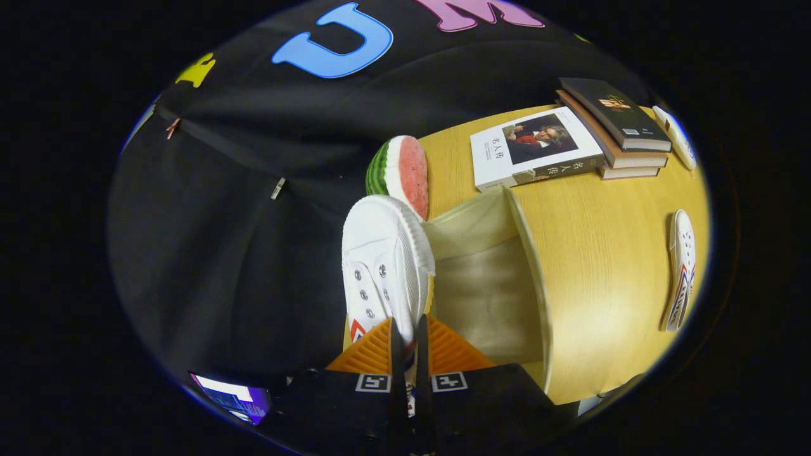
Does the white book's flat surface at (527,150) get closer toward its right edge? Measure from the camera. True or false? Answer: true
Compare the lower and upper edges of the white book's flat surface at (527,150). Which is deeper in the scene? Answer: the upper edge
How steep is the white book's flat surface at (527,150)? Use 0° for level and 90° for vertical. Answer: 8 degrees
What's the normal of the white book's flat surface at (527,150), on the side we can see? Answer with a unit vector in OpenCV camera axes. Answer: [-0.72, -0.34, -0.60]
